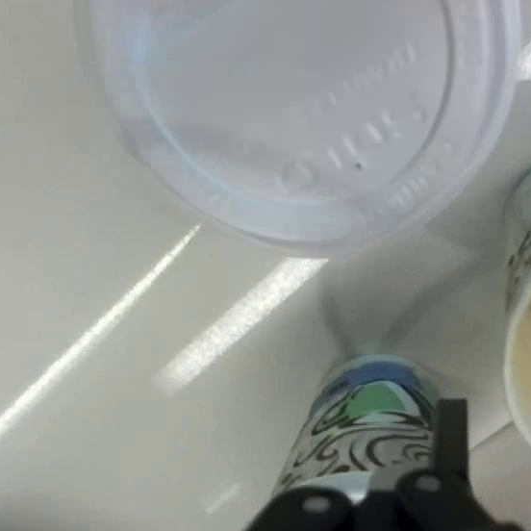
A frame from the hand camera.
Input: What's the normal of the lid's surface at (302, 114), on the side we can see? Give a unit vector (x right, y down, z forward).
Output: [-0.17, 0.37, -0.91]
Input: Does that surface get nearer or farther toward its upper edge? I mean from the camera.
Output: Nearer.
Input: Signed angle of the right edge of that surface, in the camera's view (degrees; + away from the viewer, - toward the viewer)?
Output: -7
